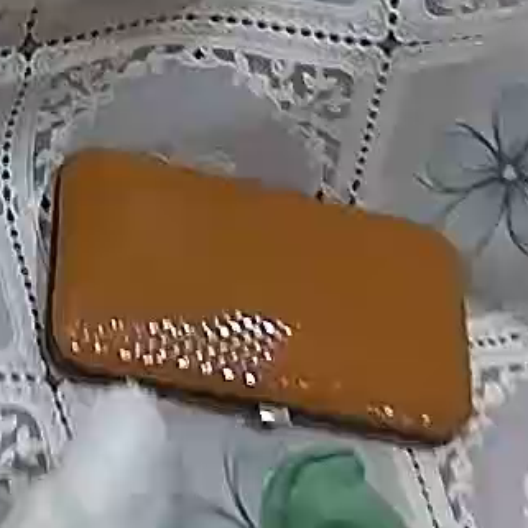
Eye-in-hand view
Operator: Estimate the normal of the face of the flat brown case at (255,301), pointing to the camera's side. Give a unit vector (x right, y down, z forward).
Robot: x=0.41, y=-0.45, z=-0.79
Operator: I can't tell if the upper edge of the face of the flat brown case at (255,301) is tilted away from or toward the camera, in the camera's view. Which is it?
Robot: away
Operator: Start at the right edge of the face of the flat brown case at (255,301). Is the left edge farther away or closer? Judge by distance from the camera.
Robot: closer
